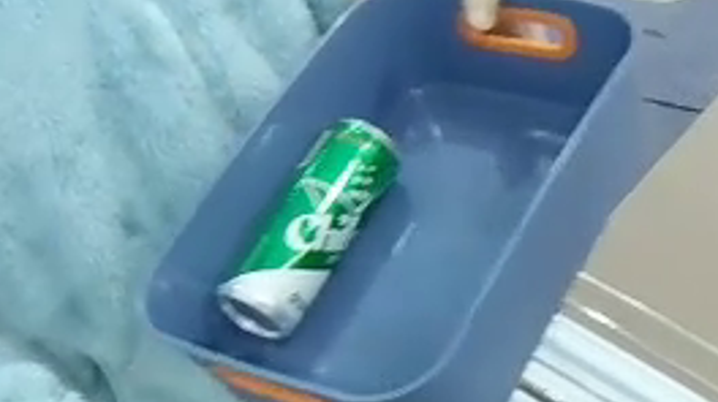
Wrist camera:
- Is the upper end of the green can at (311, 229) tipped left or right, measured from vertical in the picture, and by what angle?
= 33° right.
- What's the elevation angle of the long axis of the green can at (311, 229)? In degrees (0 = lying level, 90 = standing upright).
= 3°.
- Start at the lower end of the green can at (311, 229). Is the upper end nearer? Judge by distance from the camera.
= No.
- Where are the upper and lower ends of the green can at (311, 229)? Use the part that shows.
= (378, 129) and (246, 332)
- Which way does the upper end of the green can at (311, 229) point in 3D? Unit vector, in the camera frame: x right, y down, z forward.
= x=0.50, y=-0.77, z=0.40
